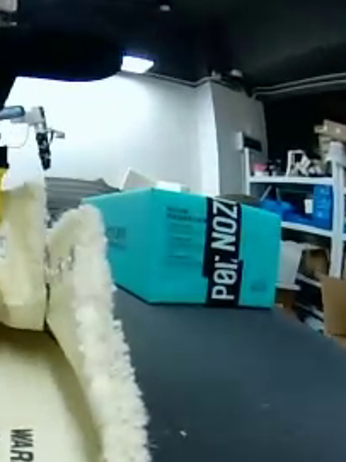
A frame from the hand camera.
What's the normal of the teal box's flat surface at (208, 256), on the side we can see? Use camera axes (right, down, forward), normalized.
(0.46, 0.06, -0.88)
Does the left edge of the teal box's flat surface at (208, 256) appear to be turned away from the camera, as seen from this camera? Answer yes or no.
no
